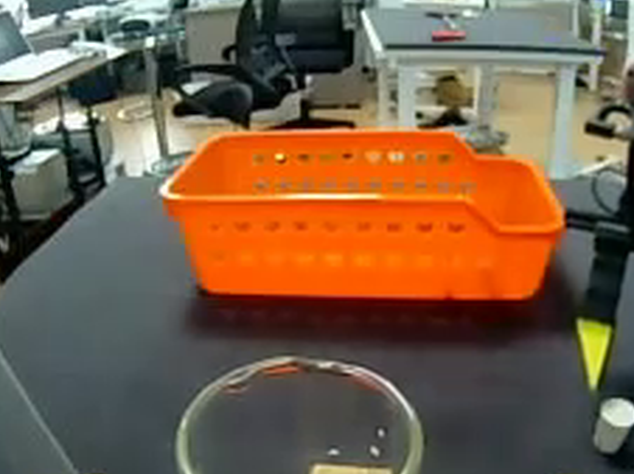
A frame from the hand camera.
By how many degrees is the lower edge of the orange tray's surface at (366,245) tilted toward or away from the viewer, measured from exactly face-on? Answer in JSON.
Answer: {"direction": "away", "degrees": 38}
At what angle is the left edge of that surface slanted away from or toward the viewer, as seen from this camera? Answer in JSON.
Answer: {"direction": "away", "degrees": 5}
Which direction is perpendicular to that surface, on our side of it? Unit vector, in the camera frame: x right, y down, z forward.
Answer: [-0.13, 0.60, -0.79]
